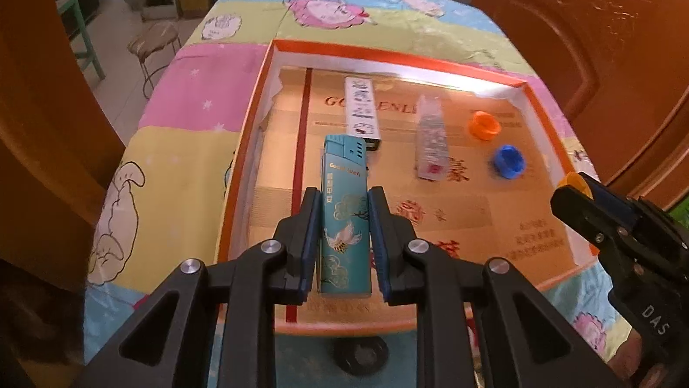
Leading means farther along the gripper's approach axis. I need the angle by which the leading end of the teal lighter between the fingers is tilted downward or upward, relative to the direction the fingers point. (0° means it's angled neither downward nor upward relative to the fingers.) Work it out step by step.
Ends: upper x=343, y=134; lower x=345, y=297
Axis, lower to upper (right, down, forward): [-0.01, -0.92, 0.38]
Fingers: [-0.01, -0.50, 0.87]
Result: up by 38 degrees

